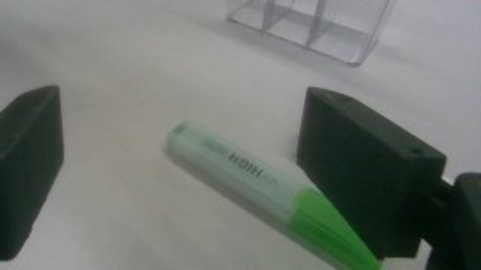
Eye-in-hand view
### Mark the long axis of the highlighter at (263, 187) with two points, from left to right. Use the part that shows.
(172, 128) and (382, 264)

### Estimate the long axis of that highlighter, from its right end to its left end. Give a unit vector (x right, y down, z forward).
(-0.83, -0.48, 0.27)

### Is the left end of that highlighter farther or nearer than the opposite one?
Farther

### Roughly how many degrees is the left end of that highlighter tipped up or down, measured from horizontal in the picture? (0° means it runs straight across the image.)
Up by 33 degrees

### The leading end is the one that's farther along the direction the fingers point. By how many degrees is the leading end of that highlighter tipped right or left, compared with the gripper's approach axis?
Left by 48 degrees

